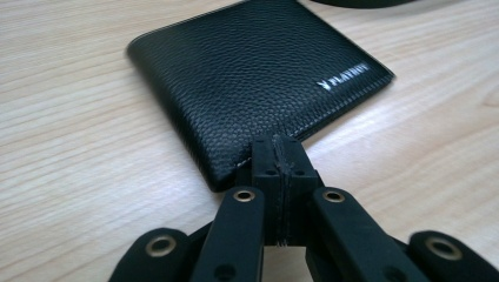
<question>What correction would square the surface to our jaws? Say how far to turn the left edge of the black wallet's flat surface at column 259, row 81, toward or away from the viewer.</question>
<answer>turn it away from the viewer by 2 degrees</answer>
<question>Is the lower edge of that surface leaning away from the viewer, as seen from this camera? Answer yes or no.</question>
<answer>no</answer>
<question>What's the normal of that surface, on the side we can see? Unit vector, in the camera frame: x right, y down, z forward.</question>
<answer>x=0.04, y=-0.49, z=-0.87</answer>
